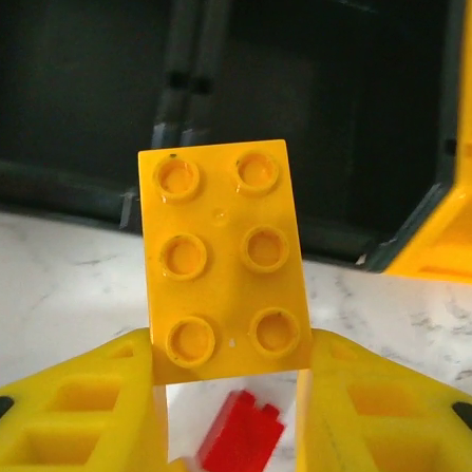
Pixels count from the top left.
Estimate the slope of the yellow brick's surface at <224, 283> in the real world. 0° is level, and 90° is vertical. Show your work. Normal (right, down, forward): x=0.04, y=-0.16, z=-0.99
Up: x=0.24, y=-0.05, z=-0.97
Result: 13 deg.
